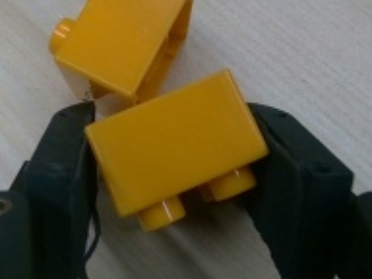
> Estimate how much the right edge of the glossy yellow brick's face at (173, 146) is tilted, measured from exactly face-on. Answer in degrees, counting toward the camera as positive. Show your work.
Normal (right, down, forward): [0.12, -0.08, -0.99]
Result: -5
